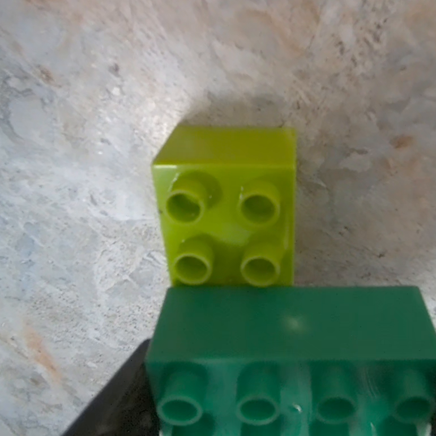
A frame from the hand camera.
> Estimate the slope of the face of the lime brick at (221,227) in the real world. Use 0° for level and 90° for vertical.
6°
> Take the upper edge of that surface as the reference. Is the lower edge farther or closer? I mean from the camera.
Farther
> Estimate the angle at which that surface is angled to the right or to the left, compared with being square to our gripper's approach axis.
To the right by 3°
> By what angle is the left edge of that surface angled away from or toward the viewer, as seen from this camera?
Away from the viewer by 7°
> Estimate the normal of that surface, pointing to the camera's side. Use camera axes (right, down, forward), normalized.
x=-0.11, y=0.53, z=-0.84
